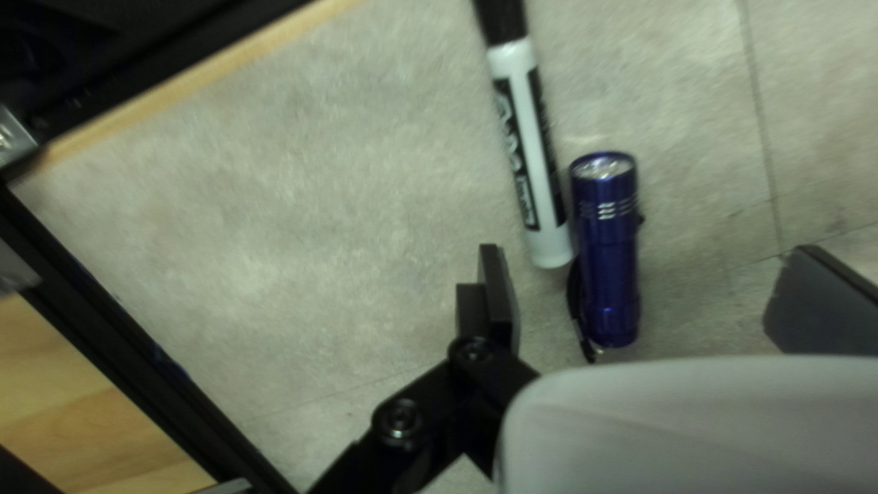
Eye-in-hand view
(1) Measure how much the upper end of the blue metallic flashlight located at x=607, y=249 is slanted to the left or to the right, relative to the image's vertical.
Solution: 2° left
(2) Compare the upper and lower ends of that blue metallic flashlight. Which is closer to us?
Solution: upper
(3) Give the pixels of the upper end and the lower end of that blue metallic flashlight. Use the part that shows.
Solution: x=604, y=151 and x=610, y=347
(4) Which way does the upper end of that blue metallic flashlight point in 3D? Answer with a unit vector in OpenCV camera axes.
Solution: (-0.21, -0.82, -0.53)
